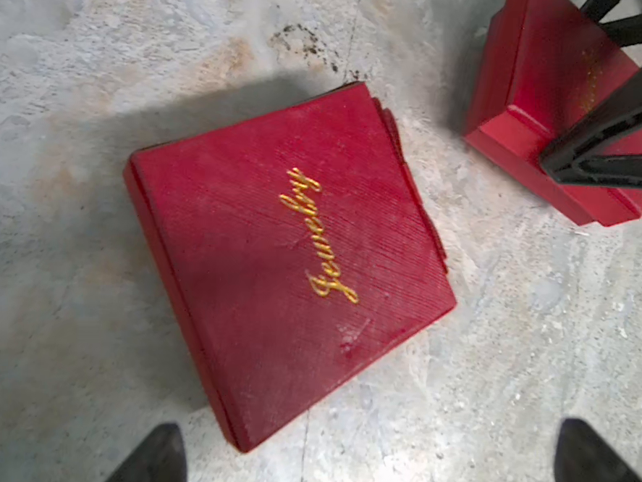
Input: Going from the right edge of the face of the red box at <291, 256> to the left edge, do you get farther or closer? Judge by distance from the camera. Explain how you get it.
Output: Normal (right, down, forward): x=0.35, y=-0.09, z=-0.93
Result: closer
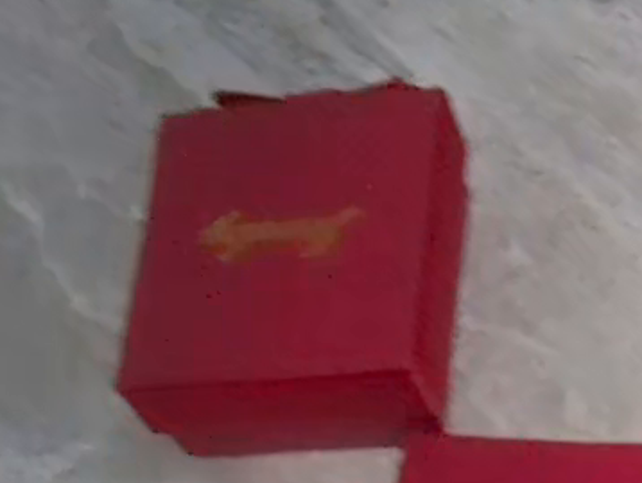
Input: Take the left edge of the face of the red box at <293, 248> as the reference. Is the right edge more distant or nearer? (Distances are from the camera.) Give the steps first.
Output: Normal (right, down, forward): x=-0.38, y=-0.63, z=-0.68
Result: nearer
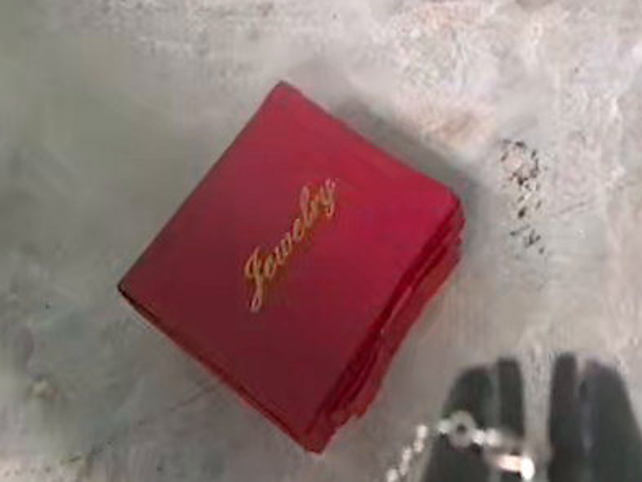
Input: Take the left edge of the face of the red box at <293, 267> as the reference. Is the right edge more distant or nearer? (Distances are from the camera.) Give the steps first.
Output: Normal (right, down, forward): x=-0.18, y=-0.35, z=-0.92
Result: nearer
